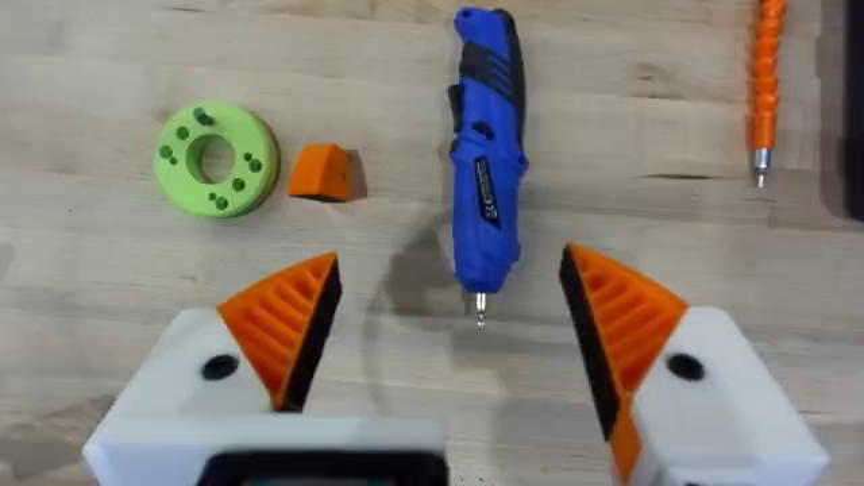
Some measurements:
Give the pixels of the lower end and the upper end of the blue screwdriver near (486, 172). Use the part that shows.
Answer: (480, 324) and (492, 7)
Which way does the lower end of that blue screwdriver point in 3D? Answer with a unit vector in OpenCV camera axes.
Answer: x=-0.04, y=1.00, z=-0.02
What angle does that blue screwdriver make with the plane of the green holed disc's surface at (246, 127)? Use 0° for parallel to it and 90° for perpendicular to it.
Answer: 3°
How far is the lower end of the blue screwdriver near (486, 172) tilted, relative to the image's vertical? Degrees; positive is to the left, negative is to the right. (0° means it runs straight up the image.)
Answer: 2
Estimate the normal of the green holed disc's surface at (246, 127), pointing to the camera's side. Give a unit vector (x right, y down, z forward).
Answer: x=-0.05, y=0.03, z=-1.00
